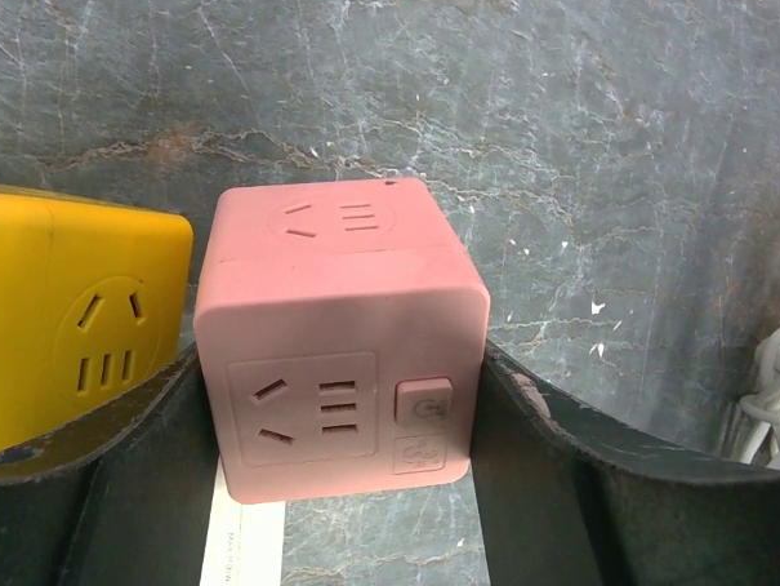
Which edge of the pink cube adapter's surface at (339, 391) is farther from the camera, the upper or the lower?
Lower.
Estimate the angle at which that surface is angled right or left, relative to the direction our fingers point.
Right by 6 deg.
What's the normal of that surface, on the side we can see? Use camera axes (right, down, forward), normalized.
[0.16, 0.48, -0.86]
